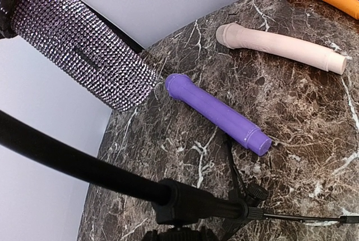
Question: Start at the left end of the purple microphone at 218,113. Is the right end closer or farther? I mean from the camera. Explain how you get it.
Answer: Ends: right 267,150; left 166,78
Axis, left to right (right, down, forward): x=0.50, y=0.46, z=-0.73
Result: Closer.

